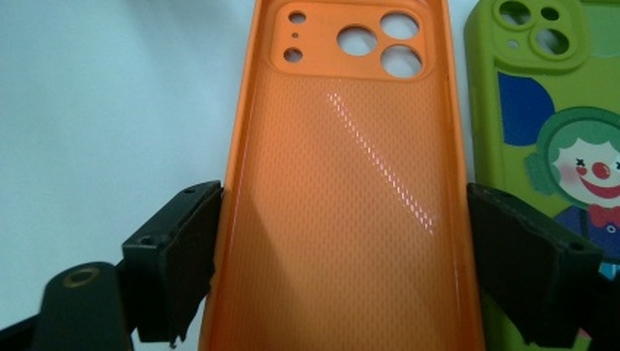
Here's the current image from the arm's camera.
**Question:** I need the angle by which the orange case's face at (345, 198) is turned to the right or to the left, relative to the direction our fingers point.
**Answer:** 2 degrees to the left

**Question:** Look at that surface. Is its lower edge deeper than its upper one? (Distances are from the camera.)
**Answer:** nope

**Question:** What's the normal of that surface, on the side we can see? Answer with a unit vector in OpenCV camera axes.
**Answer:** [-0.02, -0.35, -0.94]

